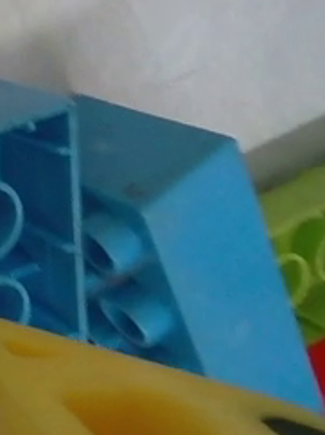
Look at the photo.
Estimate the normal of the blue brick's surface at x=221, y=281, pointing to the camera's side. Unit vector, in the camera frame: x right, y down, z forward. [0.72, 0.32, -0.61]
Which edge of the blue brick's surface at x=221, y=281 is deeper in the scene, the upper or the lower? Lower
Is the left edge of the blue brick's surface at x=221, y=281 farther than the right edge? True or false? False
